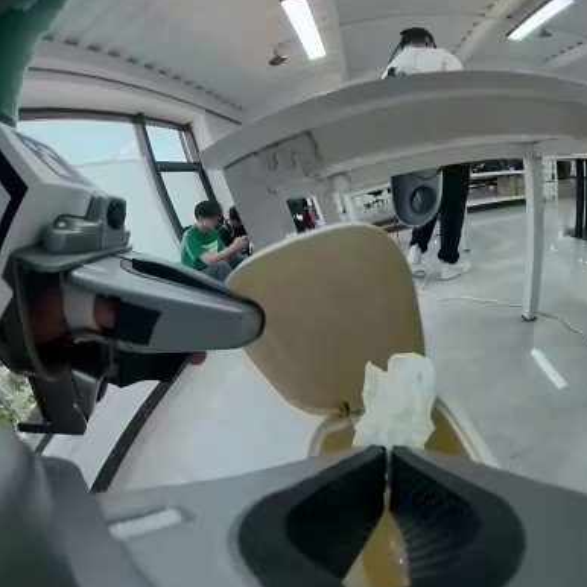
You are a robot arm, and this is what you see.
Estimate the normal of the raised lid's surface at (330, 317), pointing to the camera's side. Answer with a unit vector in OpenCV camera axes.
[-0.11, 0.46, -0.88]
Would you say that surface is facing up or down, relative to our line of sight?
down
